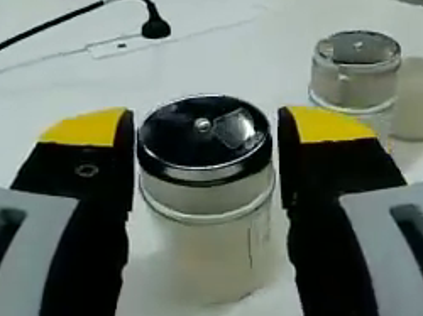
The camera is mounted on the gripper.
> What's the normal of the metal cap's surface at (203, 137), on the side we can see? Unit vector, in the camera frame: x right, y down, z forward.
(-0.08, -0.64, -0.77)
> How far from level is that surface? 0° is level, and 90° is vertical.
10 degrees
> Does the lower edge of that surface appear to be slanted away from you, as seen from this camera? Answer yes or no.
No
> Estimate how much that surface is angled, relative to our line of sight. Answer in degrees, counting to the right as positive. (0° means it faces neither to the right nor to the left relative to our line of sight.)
-7
